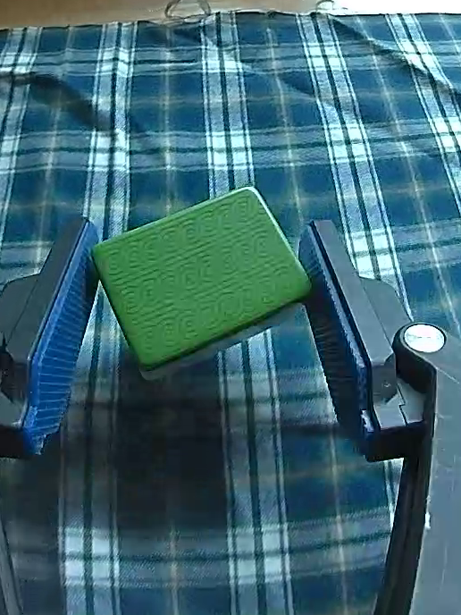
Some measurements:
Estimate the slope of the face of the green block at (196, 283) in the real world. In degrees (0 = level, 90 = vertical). 5°
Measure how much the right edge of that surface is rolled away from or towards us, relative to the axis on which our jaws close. 2° towards us
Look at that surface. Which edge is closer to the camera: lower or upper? the lower edge
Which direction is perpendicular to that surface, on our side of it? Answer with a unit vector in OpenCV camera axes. (0.04, -0.29, -0.96)
